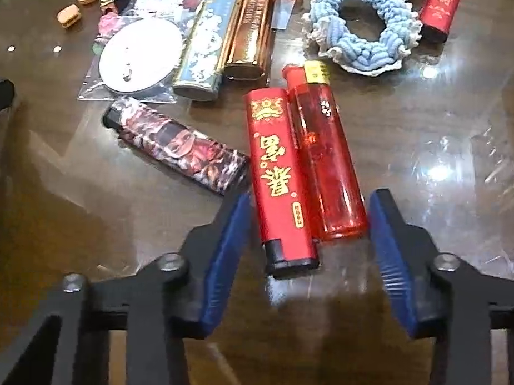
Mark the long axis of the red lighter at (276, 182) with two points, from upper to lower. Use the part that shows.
(263, 88) and (292, 276)

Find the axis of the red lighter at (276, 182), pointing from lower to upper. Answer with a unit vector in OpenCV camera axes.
(-0.11, -0.94, 0.33)

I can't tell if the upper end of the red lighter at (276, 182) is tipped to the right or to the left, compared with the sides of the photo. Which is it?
to the left

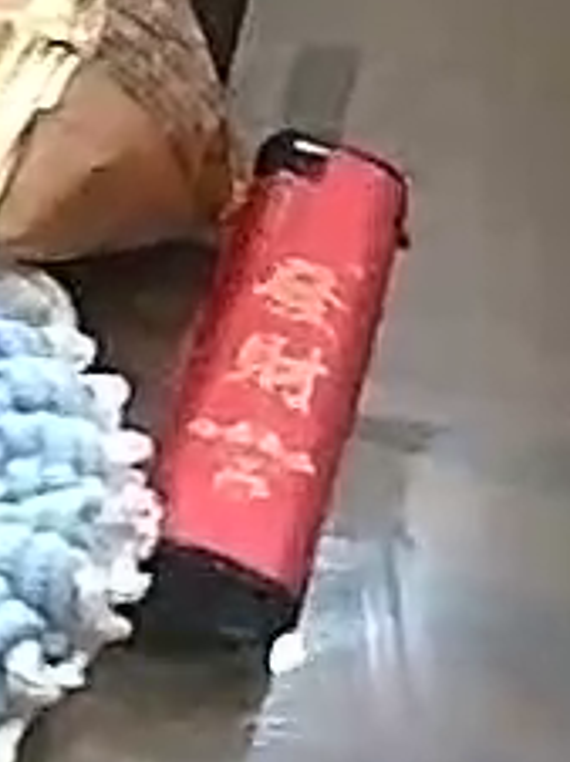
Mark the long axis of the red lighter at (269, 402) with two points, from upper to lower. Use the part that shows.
(335, 142) and (195, 662)

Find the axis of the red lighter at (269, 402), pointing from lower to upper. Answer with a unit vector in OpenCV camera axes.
(0.17, -0.62, 0.76)

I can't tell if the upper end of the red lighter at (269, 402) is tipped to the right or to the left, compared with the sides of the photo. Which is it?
to the right

